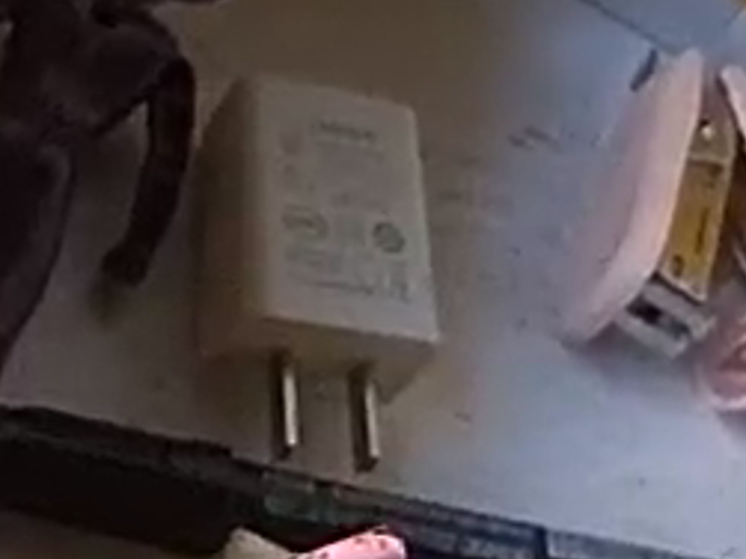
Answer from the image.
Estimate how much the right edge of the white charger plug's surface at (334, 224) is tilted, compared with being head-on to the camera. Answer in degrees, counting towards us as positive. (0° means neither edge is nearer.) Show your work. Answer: Normal (right, down, forward): [0.42, -0.48, -0.77]
Result: -28
